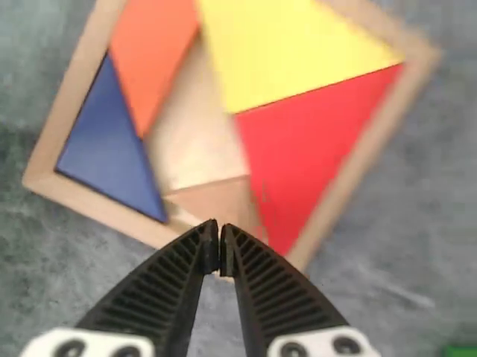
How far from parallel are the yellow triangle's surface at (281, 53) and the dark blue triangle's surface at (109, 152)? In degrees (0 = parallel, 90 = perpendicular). 1 deg
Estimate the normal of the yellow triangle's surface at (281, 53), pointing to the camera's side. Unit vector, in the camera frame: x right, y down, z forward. x=0.04, y=0.21, z=-0.98
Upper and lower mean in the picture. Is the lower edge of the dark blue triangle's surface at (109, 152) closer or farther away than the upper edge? Farther away
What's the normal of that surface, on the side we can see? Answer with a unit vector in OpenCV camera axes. x=0.04, y=0.23, z=-0.97
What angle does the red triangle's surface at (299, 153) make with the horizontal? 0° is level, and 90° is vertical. 1 deg
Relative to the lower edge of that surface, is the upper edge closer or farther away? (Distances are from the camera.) Closer
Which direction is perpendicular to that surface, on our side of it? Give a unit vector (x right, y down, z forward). x=0.04, y=0.23, z=-0.97
